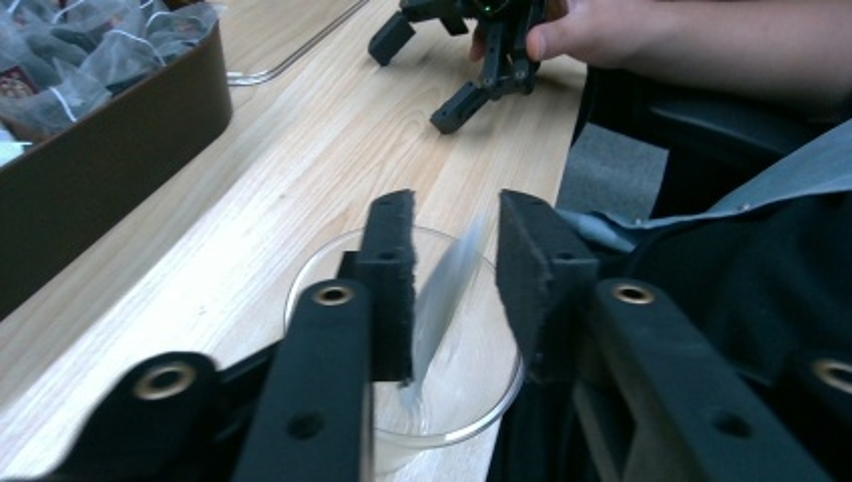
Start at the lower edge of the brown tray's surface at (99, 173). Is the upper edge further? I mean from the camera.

no

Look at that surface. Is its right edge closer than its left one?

no

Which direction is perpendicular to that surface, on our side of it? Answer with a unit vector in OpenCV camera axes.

[0.91, 0.41, -0.07]

